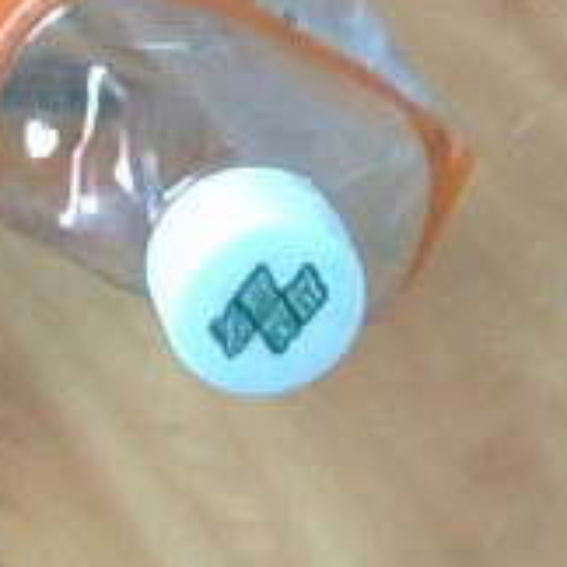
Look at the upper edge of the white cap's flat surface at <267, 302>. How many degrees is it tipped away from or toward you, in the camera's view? 24 degrees toward
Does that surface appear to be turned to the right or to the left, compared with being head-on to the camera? right
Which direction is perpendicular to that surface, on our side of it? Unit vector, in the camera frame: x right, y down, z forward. (0.18, 0.39, -0.90)
